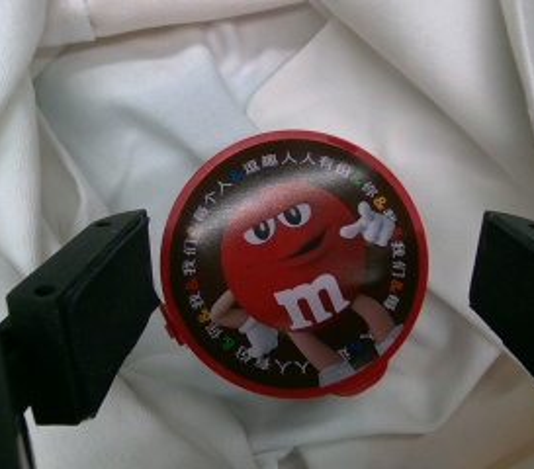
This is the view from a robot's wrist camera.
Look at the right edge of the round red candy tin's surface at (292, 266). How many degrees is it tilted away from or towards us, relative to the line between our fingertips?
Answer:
0 degrees
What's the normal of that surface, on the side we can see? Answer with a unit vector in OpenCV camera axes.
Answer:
x=-0.04, y=-0.03, z=-1.00
